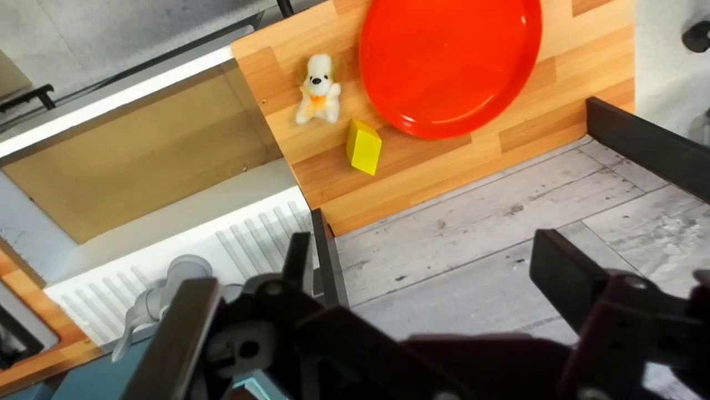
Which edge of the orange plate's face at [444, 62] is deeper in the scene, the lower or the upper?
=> the lower edge
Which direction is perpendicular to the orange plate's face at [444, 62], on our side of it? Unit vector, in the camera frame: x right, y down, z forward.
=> x=0.05, y=0.46, z=-0.89
